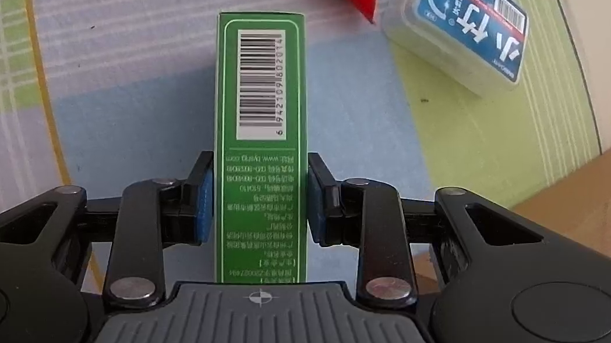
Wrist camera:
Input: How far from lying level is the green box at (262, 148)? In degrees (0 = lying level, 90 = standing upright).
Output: 1°
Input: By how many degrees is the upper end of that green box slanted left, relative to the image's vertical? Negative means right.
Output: 1
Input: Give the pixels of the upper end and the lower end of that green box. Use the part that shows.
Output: (260, 12) and (263, 283)
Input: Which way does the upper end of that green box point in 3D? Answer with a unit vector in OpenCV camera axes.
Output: x=-0.02, y=-1.00, z=-0.01
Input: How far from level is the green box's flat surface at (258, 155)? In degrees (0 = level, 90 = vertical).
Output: 11°
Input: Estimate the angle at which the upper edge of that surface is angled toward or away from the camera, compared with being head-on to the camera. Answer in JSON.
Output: {"direction": "away", "degrees": 2}
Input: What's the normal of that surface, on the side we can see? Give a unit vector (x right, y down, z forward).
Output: x=0.16, y=0.01, z=-0.99
